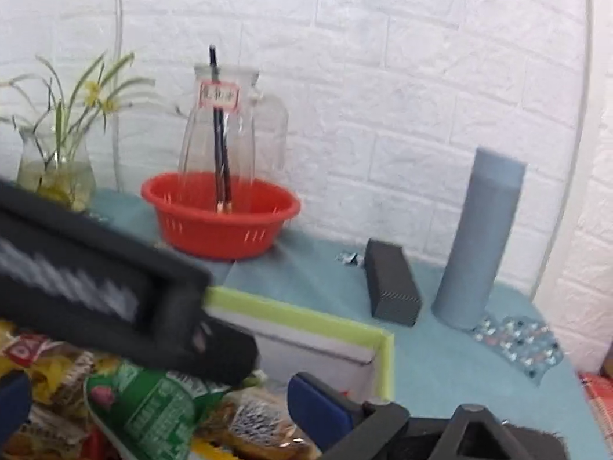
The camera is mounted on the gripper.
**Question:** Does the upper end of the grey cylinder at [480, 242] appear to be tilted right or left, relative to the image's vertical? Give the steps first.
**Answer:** Ends: upper [501, 154]; lower [451, 327]
Result: right

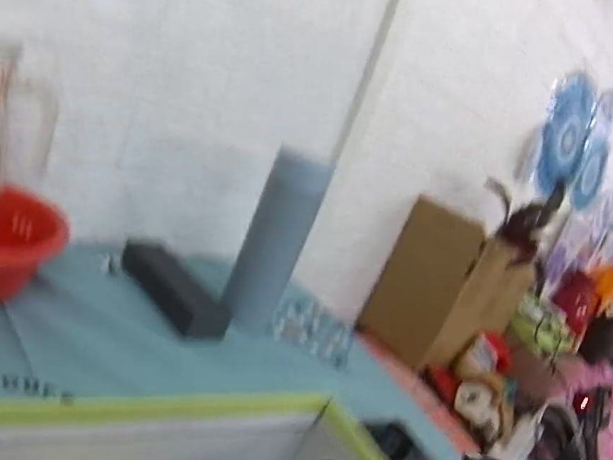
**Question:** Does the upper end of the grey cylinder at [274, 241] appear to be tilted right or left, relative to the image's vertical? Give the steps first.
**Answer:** Ends: upper [308, 157]; lower [239, 325]
Result: right

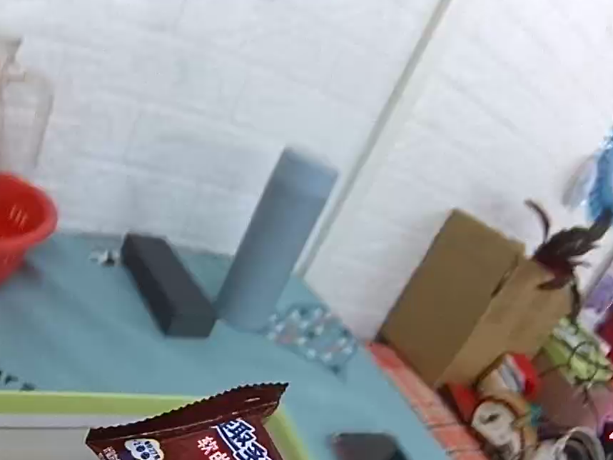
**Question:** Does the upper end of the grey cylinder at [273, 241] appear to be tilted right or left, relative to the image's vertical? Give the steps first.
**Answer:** Ends: upper [312, 156]; lower [235, 326]
Result: right

